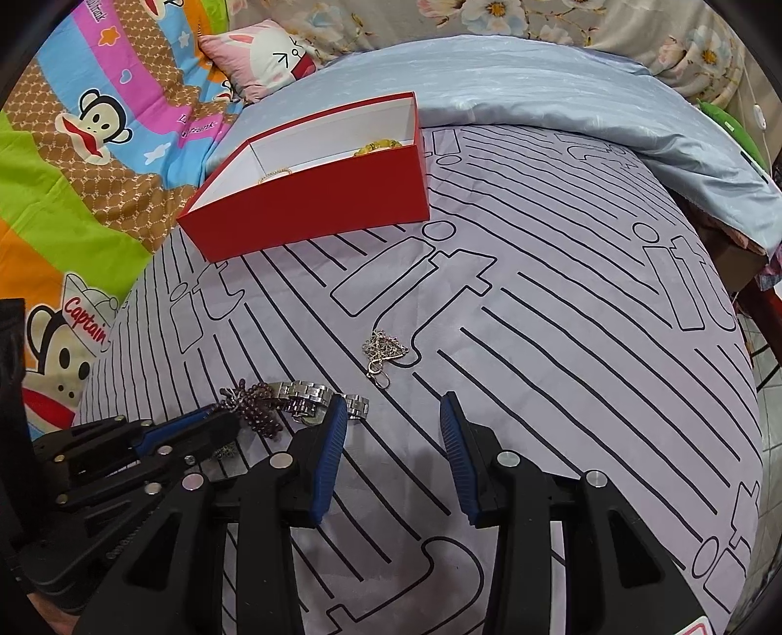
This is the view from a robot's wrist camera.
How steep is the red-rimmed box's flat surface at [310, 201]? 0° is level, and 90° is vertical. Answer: 89 deg
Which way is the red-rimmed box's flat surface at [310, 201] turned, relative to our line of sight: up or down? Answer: Down
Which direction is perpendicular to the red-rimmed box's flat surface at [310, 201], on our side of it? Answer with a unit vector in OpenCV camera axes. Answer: [-0.04, 0.84, -0.54]
